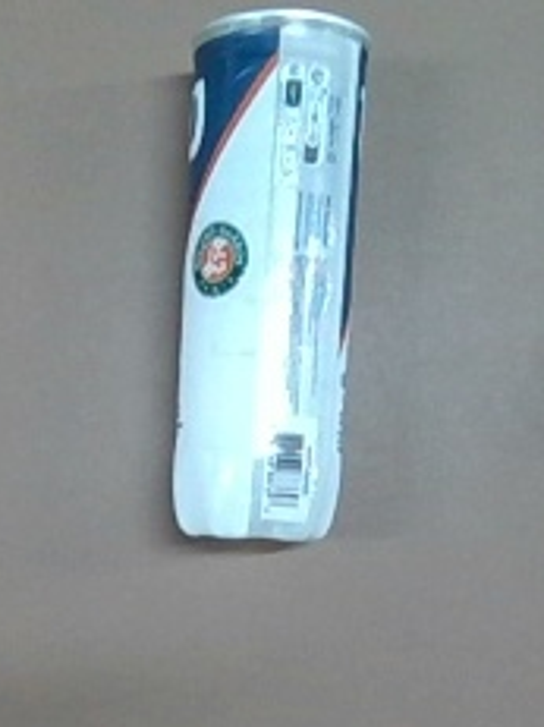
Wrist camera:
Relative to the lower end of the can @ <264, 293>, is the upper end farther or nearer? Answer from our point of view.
farther
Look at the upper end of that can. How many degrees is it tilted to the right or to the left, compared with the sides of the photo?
right by 3°
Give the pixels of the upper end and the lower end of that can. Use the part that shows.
<278, 11> and <252, 539>
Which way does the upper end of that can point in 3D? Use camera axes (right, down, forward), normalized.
[0.04, -1.00, 0.09]
